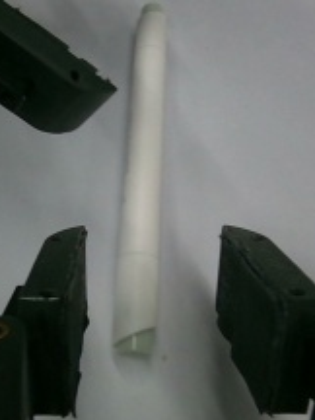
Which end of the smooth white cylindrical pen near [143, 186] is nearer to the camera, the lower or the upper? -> the lower end
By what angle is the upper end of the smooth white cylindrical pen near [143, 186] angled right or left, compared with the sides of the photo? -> right by 3°
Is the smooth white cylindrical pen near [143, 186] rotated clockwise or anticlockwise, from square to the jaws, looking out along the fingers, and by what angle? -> clockwise by 5°
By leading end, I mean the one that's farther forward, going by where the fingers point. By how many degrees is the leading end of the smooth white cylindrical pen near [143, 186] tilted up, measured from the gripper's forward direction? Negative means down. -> 48
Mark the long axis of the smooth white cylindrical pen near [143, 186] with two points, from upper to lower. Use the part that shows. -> [151, 4] and [135, 352]
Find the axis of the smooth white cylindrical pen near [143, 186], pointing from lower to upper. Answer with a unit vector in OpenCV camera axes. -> (0.03, -0.89, 0.46)
